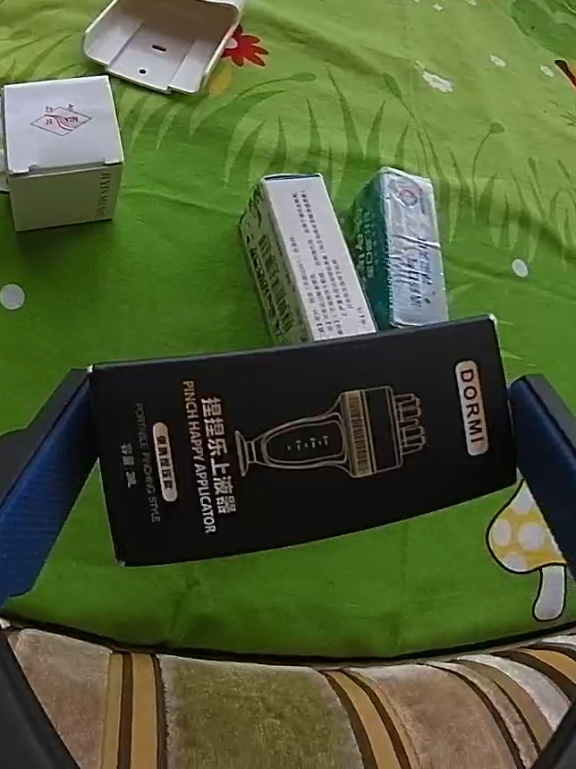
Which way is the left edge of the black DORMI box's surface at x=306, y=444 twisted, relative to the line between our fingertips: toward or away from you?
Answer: Toward.
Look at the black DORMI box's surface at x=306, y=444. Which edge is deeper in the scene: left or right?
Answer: Right.
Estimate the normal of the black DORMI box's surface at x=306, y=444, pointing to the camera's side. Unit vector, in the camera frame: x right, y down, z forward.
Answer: (0.16, -0.05, -0.99)
